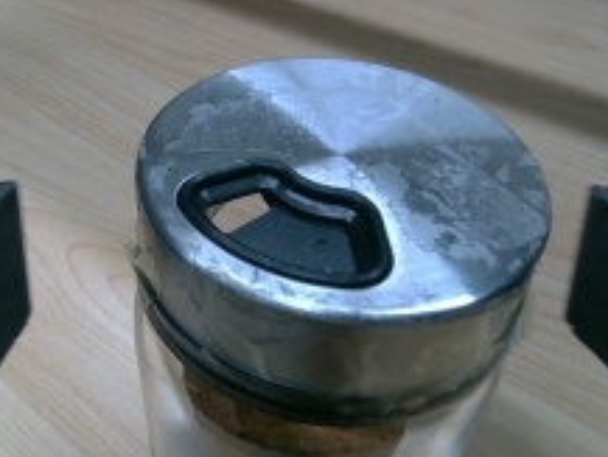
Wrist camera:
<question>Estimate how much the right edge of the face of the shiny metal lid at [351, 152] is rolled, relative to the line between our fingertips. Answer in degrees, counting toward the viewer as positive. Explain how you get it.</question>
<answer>Normal (right, down, forward): (0.09, -0.68, -0.73)
Line between the fingertips: (0.99, 0.00, 0.11)
Result: 0</answer>
